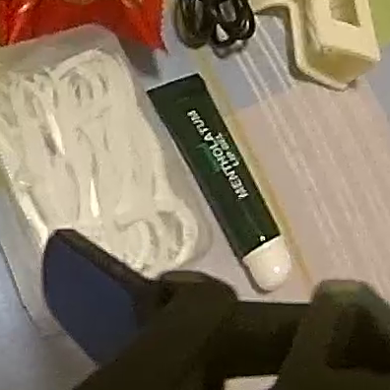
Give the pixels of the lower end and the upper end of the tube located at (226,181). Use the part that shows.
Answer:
(279,286) and (168,78)
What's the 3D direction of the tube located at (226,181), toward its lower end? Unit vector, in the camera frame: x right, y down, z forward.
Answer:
[0.48, 0.86, -0.18]
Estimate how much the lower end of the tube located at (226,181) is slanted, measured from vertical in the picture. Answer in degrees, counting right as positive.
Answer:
28
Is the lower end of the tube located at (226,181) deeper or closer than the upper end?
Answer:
Closer.
